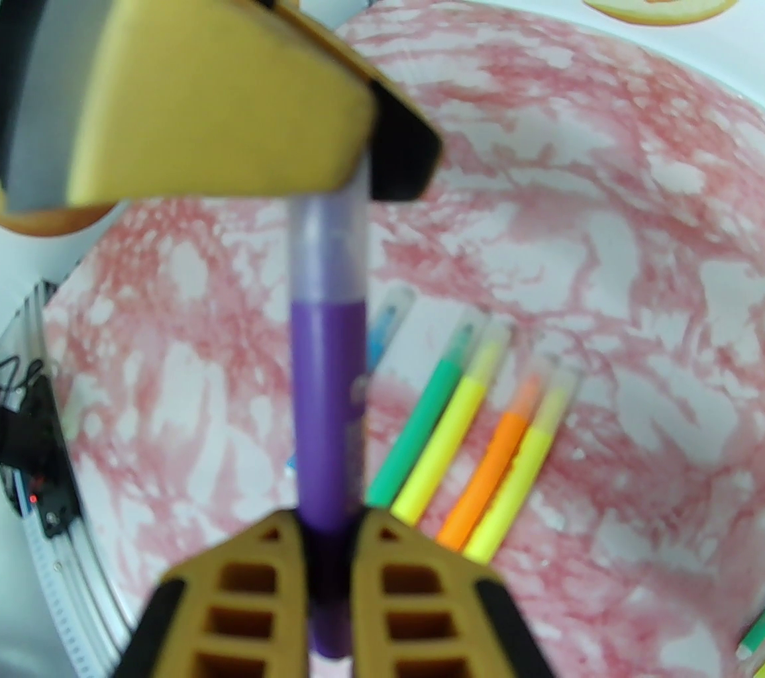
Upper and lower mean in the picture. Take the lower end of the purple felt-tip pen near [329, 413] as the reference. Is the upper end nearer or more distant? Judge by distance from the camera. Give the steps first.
Ends: upper [329, 158]; lower [330, 658]
Axis, lower to upper (right, down, forward): [0.02, -0.98, -0.18]
Result: Nearer.
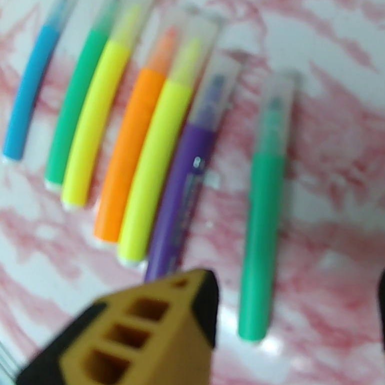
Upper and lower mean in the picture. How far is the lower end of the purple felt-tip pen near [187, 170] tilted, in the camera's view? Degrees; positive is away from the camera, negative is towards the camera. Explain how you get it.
Ends: lower [157, 285]; upper [226, 56]
Axis, upper to lower (right, down, forward): [-0.29, 0.95, 0.12]
Result: 4
